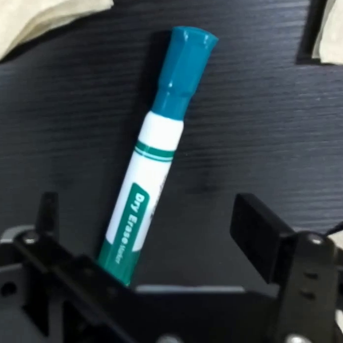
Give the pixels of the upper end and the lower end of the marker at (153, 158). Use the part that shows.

(199, 28) and (110, 279)

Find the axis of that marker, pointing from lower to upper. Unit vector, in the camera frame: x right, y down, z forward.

(0.33, -0.91, -0.26)

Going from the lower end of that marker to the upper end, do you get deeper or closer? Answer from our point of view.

Closer

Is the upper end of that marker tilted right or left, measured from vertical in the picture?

Right

